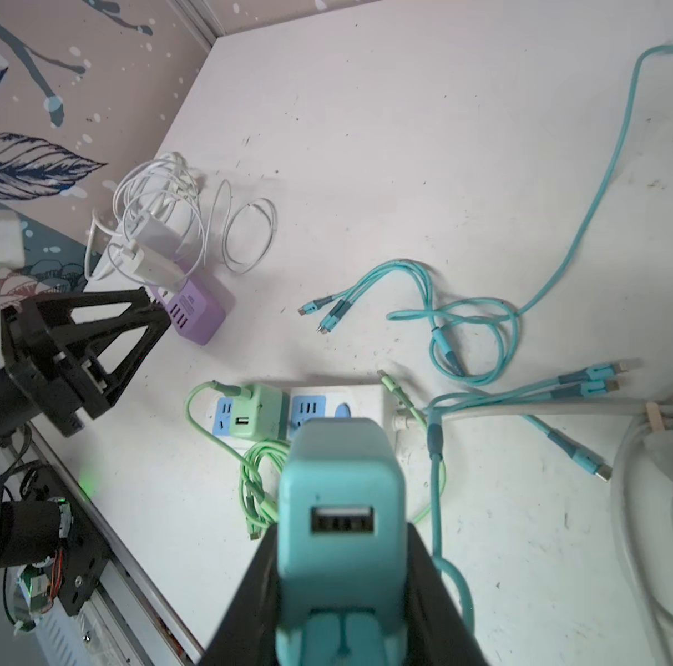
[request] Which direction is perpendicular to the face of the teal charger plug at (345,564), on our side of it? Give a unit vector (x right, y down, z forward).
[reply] (0.02, -0.05, -1.00)
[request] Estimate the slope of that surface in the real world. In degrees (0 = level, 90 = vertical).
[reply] 35 degrees
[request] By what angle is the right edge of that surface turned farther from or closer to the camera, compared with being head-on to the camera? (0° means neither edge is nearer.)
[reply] 3 degrees farther from the camera
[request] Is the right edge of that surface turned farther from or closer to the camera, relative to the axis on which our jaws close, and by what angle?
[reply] 1 degree farther from the camera
